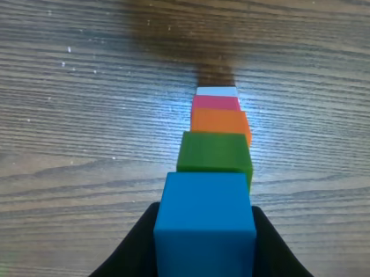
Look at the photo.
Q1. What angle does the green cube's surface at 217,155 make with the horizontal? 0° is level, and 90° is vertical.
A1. 82 degrees

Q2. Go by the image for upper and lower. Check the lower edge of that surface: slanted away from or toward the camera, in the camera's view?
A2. toward

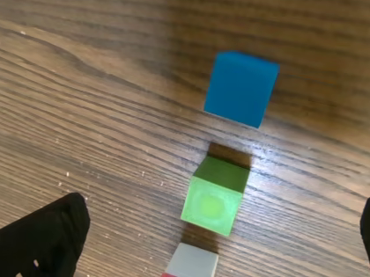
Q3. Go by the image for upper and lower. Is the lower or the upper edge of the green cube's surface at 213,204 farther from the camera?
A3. lower

